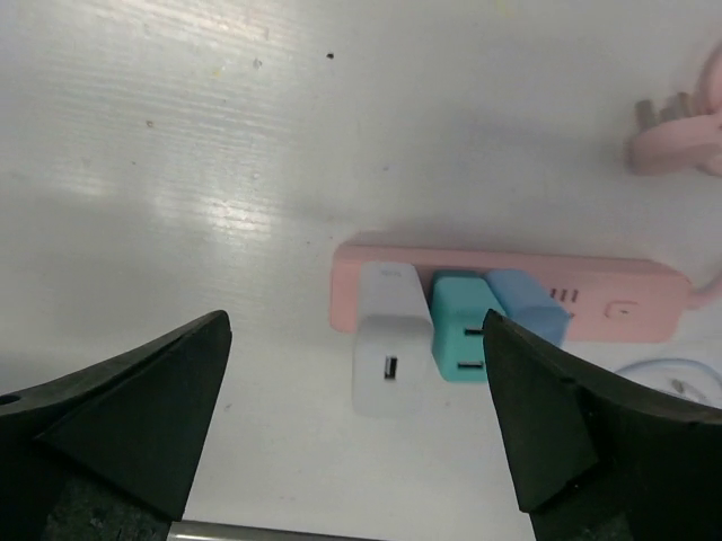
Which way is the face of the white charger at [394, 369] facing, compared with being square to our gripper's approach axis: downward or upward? Up.
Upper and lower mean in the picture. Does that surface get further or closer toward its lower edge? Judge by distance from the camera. Further.
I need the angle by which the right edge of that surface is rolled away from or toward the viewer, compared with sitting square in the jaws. Away by 4°.
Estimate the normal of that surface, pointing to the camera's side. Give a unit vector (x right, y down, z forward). x=0.03, y=0.42, z=-0.91
